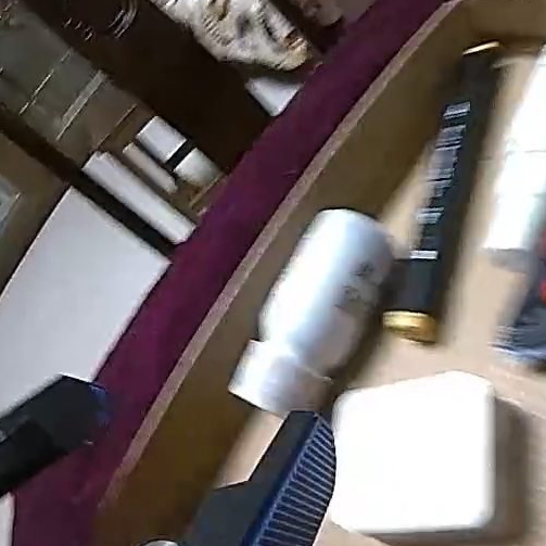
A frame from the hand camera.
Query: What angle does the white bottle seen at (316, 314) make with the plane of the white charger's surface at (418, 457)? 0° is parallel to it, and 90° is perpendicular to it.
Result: 4 deg
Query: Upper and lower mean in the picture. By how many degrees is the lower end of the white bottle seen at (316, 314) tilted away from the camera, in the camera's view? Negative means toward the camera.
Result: -4
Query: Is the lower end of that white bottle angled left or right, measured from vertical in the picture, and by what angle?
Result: left by 27 deg
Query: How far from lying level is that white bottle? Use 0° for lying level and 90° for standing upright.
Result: 4 deg
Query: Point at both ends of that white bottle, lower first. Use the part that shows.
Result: (266, 413) and (368, 215)
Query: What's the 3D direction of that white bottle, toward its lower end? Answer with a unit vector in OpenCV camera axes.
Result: (-0.48, 0.87, -0.09)
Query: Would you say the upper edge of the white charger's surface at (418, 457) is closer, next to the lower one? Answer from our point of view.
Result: no
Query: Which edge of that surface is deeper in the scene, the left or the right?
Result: the left edge
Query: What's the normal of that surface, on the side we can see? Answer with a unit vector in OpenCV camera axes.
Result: (-0.63, -0.49, -0.60)
